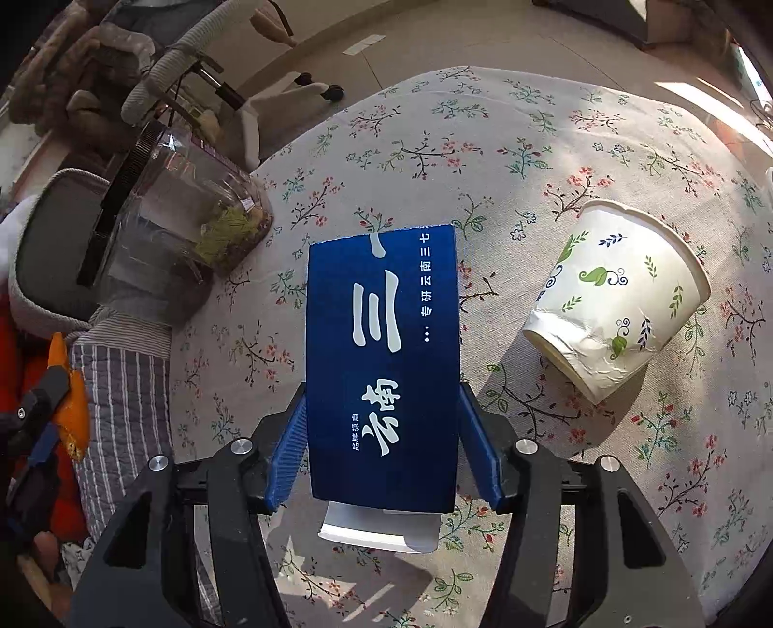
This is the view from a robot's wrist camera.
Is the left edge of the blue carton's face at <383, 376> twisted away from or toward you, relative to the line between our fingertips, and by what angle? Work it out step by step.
Normal (right, down, forward): x=-0.21, y=-0.14, z=-0.97
Line between the fingertips: x=1.00, y=0.00, z=0.00
Result: 12 deg away
